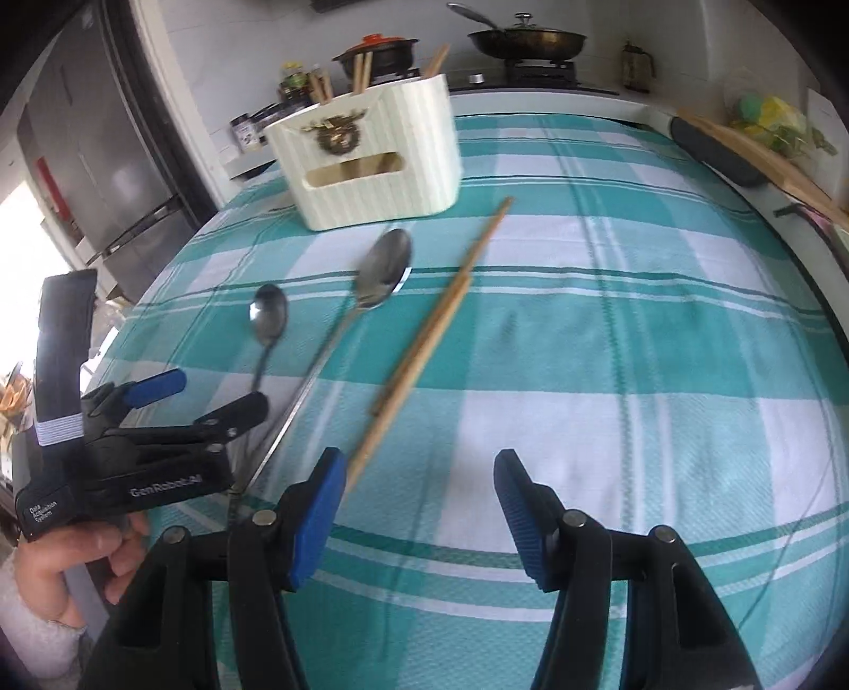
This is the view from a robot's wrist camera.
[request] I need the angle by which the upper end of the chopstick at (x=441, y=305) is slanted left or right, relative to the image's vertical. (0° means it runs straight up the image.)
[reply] right by 32 degrees
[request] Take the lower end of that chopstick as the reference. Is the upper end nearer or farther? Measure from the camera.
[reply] farther
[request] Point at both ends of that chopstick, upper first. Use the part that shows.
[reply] (x=511, y=196) and (x=372, y=415)
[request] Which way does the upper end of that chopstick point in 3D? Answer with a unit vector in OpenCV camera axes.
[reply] (0.45, -0.74, 0.50)
